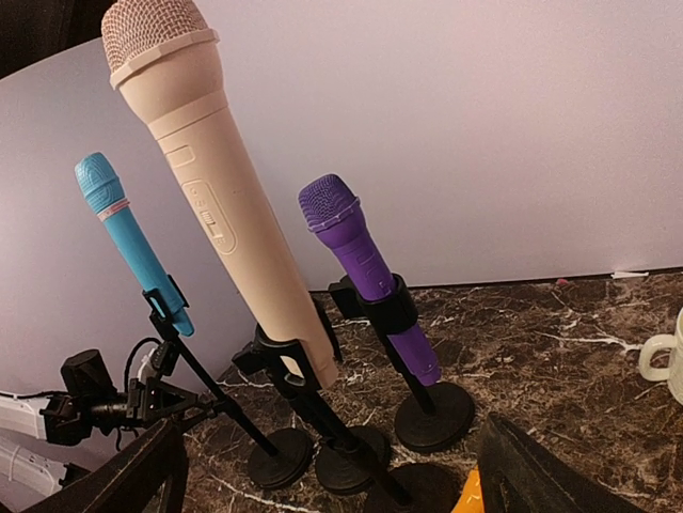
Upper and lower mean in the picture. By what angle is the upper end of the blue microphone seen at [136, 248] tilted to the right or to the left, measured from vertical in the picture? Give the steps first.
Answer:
Ends: upper [83, 159]; lower [195, 332]
Result: 33° left.
